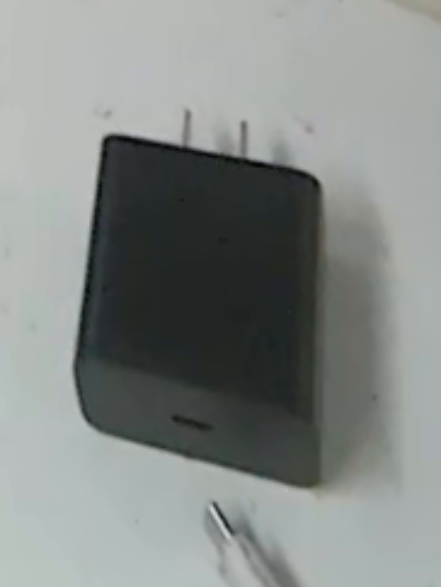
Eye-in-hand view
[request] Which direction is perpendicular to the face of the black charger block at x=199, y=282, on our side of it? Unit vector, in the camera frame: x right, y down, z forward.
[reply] (-0.01, -0.50, -0.87)
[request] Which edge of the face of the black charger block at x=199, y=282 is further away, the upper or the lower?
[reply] upper
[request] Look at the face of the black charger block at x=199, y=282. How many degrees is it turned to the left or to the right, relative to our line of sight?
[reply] left by 1°
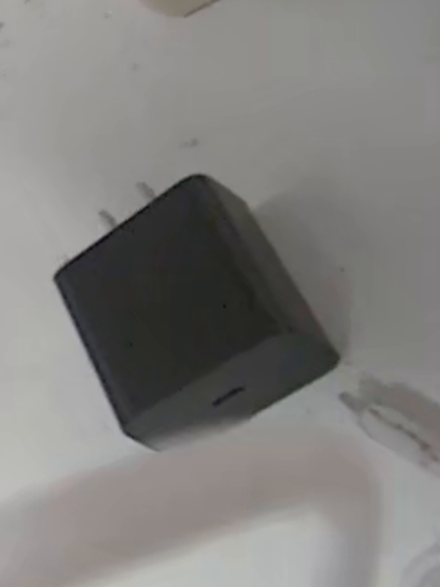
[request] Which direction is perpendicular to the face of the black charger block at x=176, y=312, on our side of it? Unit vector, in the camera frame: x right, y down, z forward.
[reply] (-0.45, -0.34, -0.83)
